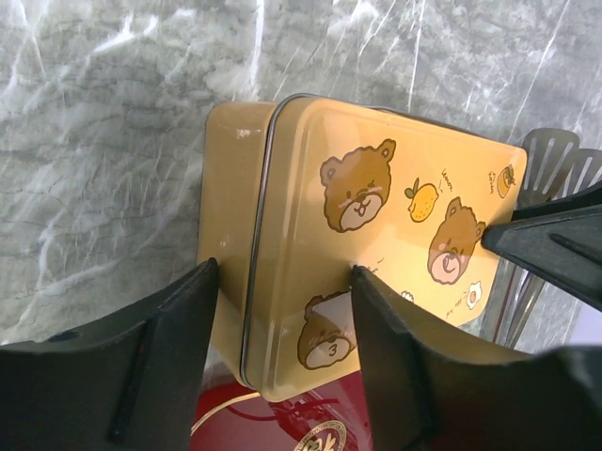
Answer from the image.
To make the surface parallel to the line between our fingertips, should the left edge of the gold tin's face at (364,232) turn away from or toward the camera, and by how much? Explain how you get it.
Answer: Normal (right, down, forward): [0.61, 0.24, -0.76]
Line between the fingertips: [1.00, 0.01, 0.00]
Result: turn it 38° away from the camera
